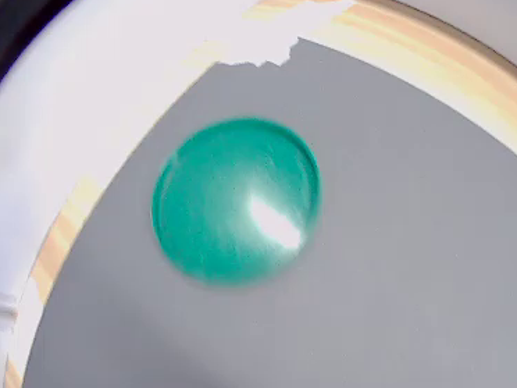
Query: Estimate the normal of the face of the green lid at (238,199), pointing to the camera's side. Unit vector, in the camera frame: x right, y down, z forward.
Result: x=-0.15, y=-0.38, z=-0.91
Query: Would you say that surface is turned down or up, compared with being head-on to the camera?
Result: up
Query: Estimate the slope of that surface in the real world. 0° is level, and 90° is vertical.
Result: 1 degree
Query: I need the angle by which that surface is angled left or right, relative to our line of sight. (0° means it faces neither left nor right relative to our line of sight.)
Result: left by 13 degrees
